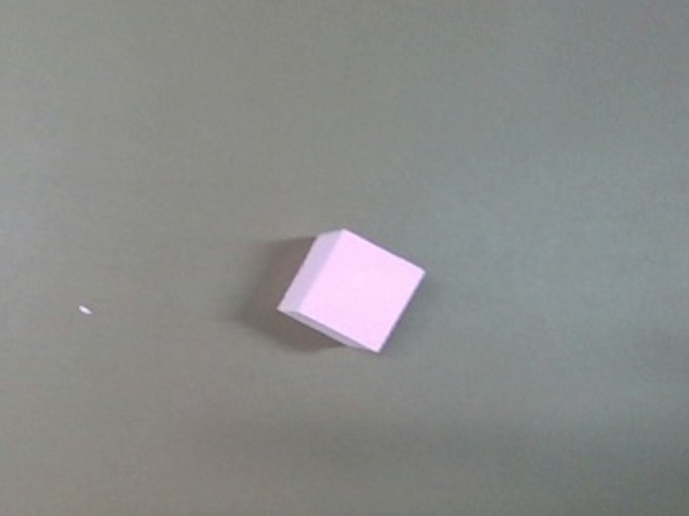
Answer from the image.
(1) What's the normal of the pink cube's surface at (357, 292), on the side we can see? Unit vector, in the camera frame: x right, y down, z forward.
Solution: [0.28, -0.04, -0.96]
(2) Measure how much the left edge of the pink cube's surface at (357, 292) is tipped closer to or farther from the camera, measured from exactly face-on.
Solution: closer by 17°
